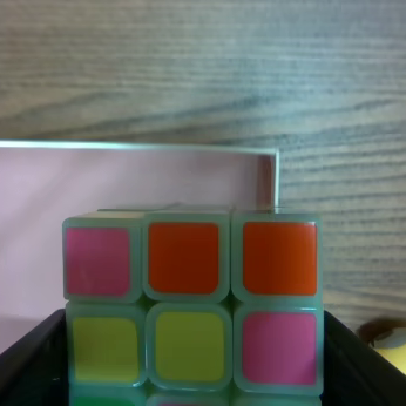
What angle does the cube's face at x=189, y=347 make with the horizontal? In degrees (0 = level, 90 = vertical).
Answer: 5 degrees.
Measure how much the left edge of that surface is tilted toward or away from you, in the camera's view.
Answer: Away by 6 degrees.
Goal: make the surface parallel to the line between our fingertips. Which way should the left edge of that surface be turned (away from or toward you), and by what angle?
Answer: Turn it toward me by 6 degrees.
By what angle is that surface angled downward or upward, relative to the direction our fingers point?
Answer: Up by 23 degrees.
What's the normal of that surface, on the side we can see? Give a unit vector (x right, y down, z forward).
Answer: x=-0.07, y=0.05, z=-1.00
